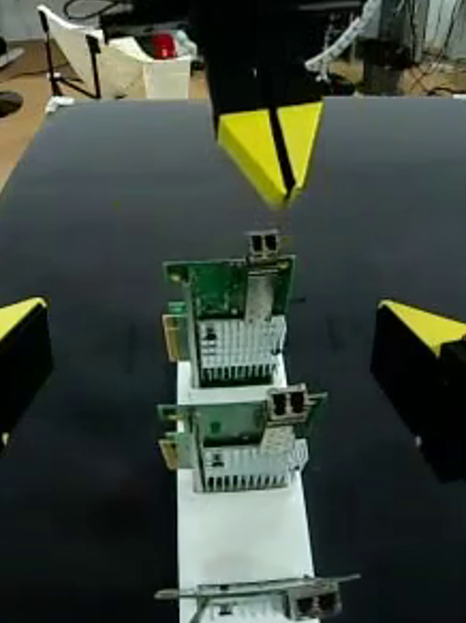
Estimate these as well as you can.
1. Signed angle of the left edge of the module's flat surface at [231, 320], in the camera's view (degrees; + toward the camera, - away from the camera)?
5
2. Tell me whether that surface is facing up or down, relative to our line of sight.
Down.
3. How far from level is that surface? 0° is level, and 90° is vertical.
88°.
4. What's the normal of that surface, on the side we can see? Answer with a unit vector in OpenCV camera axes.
x=0.05, y=0.79, z=-0.61
